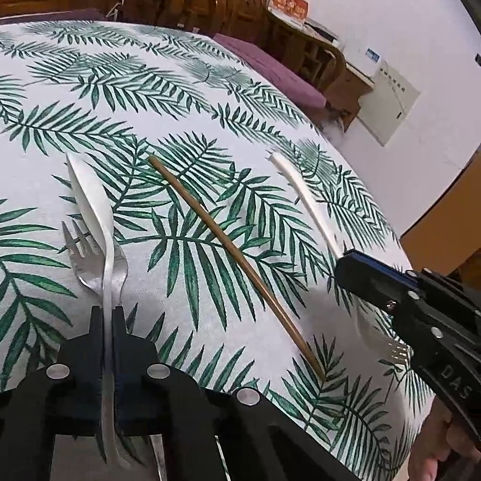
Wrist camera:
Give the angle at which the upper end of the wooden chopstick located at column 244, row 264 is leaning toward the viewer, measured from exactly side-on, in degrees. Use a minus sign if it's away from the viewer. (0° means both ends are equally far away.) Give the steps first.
Ends: upper column 149, row 156; lower column 324, row 381
Axis, lower to upper (right, down, forward): [-0.65, -0.76, 0.09]
Result: -2
